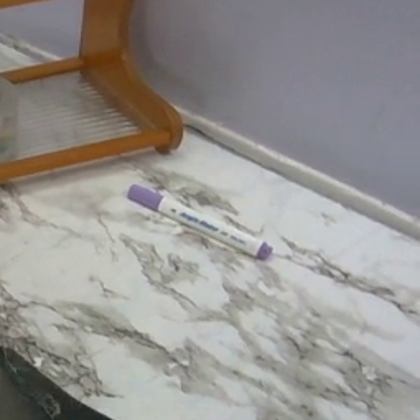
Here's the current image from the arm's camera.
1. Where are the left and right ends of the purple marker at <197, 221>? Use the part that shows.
<129, 189> and <269, 255>
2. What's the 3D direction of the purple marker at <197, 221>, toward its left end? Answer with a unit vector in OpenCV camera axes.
(-0.84, -0.43, 0.33)
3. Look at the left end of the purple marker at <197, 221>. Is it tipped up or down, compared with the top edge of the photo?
Up.
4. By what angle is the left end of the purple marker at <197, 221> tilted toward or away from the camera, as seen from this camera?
20° away.
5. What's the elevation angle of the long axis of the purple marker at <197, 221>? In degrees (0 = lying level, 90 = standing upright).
0°.
